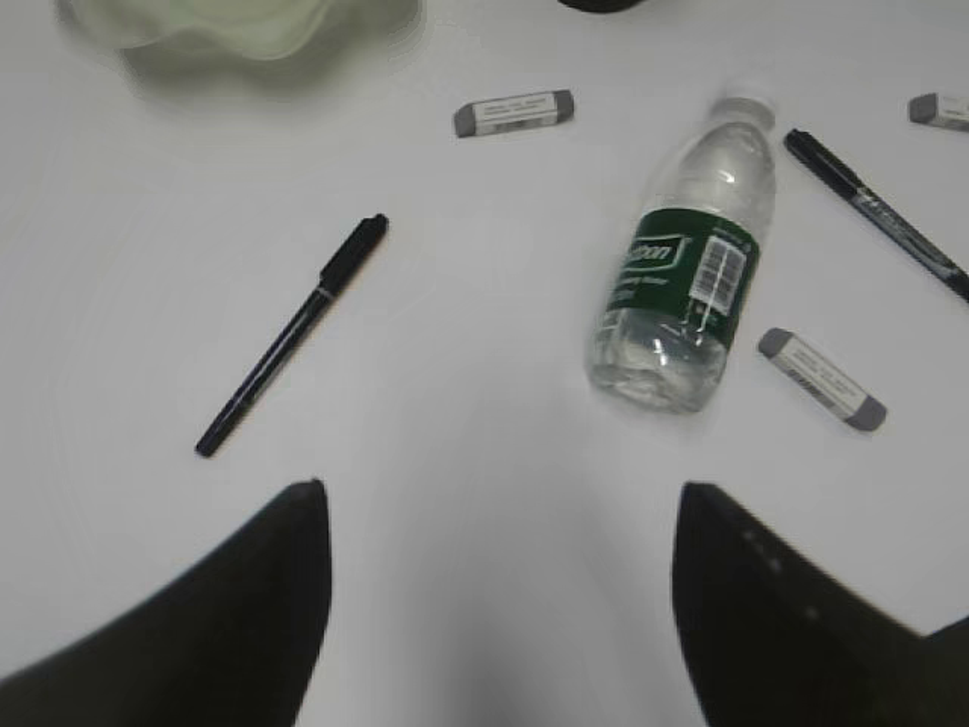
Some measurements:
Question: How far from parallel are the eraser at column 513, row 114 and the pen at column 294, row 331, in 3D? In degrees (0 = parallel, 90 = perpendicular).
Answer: 45 degrees

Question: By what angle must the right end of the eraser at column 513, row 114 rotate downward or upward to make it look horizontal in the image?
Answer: turn it downward by 9 degrees

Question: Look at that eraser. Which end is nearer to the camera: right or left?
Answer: the left end

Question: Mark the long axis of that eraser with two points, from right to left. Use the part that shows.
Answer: column 573, row 104 and column 454, row 124

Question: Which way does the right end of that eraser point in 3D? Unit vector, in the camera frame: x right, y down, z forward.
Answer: (0.97, -0.20, 0.12)

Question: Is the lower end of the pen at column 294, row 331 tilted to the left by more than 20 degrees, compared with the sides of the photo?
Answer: yes

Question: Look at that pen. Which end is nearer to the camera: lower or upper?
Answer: the lower end

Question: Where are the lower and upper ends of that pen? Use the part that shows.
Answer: column 200, row 455 and column 382, row 215

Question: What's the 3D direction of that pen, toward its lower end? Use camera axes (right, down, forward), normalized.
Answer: (-0.53, 0.81, -0.24)

